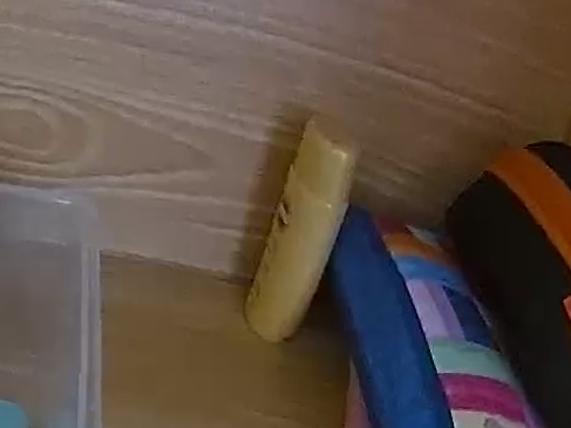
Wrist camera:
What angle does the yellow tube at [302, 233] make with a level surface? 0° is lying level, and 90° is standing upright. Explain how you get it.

Ends: lower [265, 340]; upper [333, 125]
Axis, upper to lower (right, down, forward): (-0.28, 0.88, 0.39)
Up: (0.31, -0.86, -0.40)
Result: 88°

